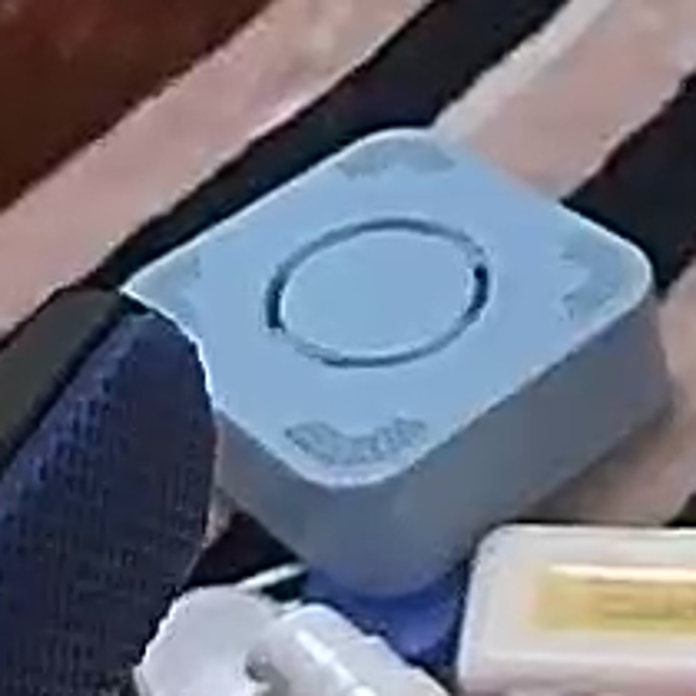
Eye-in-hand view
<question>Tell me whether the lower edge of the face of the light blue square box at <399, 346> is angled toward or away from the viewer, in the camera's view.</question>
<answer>toward</answer>
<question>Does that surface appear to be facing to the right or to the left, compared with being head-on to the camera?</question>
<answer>left</answer>
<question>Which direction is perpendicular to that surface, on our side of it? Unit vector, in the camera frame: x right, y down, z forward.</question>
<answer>(-0.20, -0.73, -0.66)</answer>
